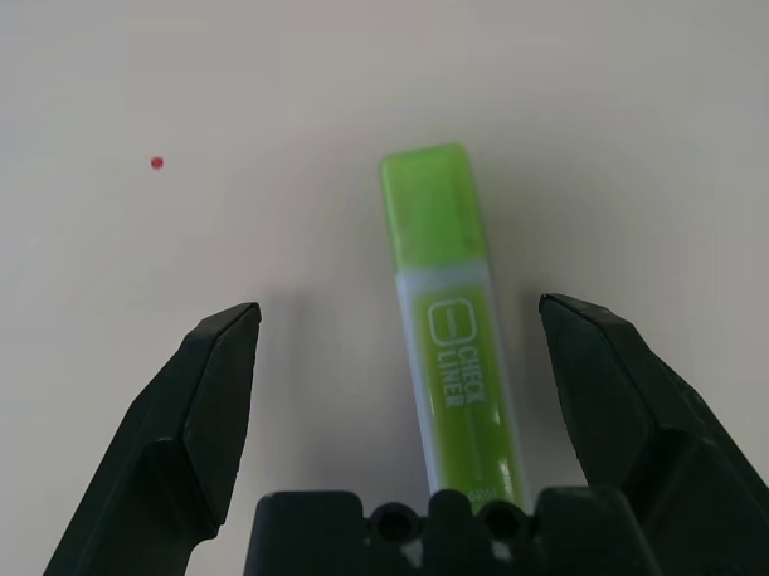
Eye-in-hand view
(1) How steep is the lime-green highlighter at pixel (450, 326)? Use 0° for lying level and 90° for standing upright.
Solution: 2 degrees.
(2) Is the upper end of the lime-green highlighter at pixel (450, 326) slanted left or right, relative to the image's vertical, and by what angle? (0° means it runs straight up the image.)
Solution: Left by 8 degrees.
